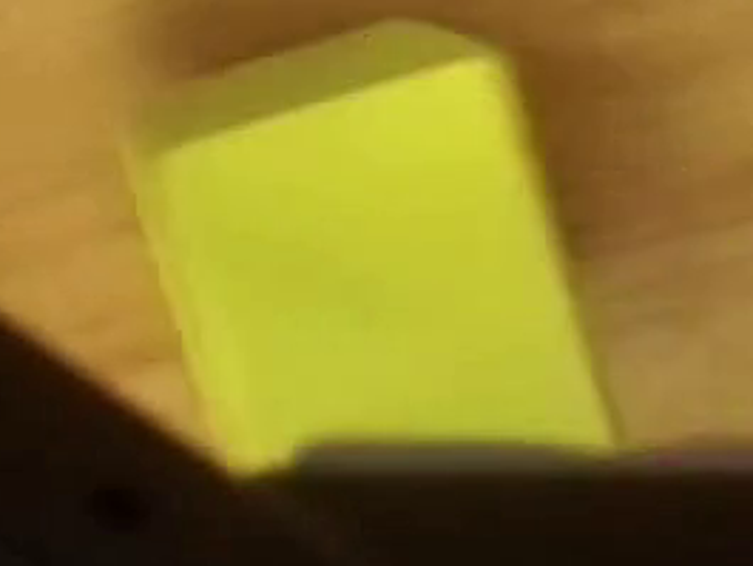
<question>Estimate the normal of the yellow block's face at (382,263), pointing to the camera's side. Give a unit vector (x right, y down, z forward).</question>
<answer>(-0.07, 0.31, -0.95)</answer>
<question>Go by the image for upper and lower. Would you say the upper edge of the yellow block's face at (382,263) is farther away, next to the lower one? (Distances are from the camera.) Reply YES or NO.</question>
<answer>NO</answer>
